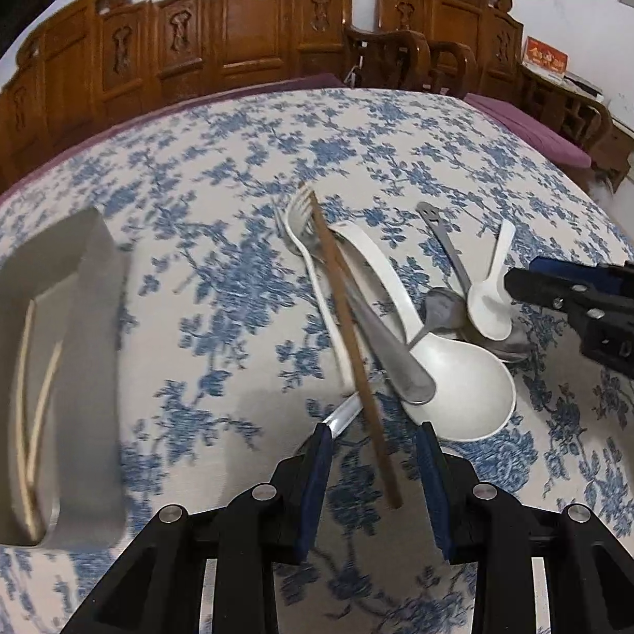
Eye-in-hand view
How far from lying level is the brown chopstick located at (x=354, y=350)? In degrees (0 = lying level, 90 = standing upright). 4°
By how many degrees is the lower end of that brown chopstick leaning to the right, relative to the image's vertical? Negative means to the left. 14
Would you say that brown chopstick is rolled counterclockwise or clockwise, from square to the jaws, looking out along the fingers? CCW
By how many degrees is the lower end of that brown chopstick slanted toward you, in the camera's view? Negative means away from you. 31
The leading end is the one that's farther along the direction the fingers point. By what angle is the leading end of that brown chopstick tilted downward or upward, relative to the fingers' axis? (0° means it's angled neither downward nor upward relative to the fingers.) 52° up
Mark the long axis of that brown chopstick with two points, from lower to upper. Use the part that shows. (x=396, y=508) and (x=315, y=191)
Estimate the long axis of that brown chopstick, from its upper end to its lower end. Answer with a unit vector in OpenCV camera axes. x=0.17, y=0.84, z=-0.51
